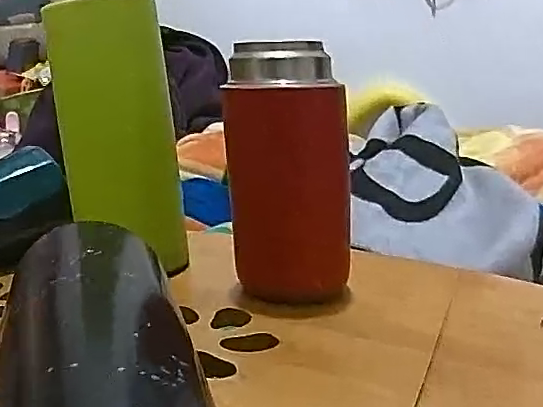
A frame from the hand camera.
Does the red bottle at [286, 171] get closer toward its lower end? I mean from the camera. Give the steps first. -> Ends: lower [293, 305]; upper [273, 40]
Axis, upper to lower (right, down, forward): (0.05, 0.97, 0.22)
Result: No.
